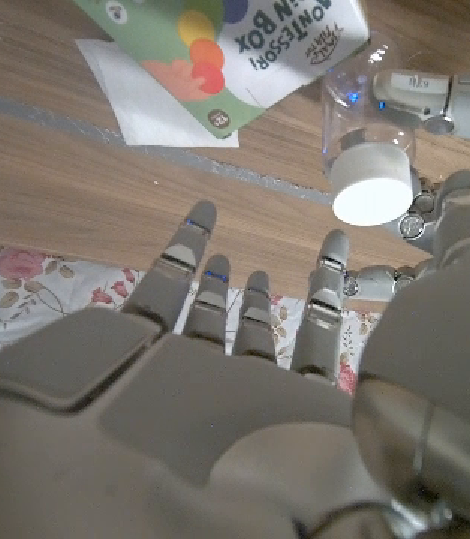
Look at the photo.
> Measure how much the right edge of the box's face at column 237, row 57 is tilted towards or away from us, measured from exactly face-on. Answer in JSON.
{"direction": "towards", "degrees": 7}
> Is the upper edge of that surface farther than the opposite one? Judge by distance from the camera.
Nope.
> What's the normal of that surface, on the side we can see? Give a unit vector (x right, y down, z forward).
x=-0.08, y=0.88, z=-0.47
